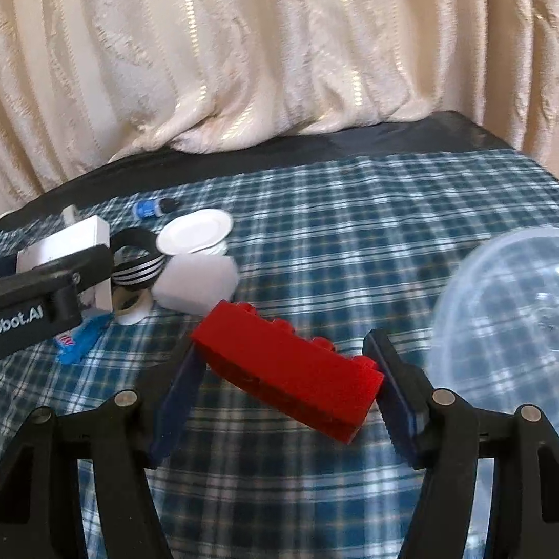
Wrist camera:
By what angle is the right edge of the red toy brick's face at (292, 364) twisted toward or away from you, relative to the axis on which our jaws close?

6 degrees toward me.

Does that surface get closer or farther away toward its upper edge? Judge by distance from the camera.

Farther away.

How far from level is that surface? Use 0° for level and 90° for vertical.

8 degrees.

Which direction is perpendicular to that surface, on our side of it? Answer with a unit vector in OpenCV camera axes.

[-0.11, -0.61, -0.79]

